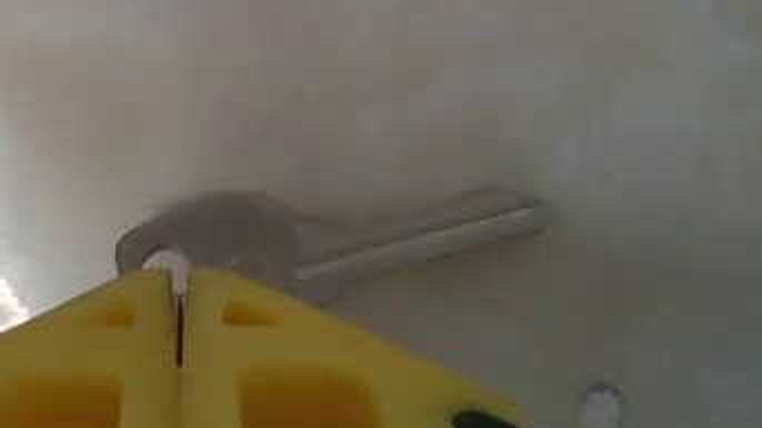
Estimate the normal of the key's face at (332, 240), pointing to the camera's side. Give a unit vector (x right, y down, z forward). [0.08, 0.19, -0.98]
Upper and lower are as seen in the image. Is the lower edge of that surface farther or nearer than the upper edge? Farther.
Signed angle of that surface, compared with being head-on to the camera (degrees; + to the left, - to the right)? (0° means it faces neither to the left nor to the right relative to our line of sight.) -1
